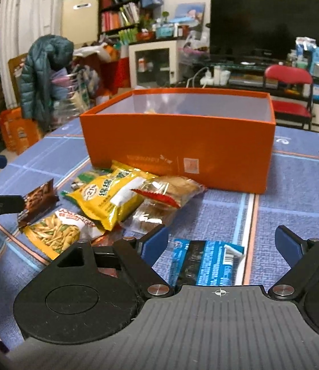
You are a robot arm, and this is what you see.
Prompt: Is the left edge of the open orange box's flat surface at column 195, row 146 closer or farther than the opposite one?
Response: Farther.

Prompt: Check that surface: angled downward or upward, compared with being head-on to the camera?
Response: Down.

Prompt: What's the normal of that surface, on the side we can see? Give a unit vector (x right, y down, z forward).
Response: [-0.39, 0.59, -0.71]

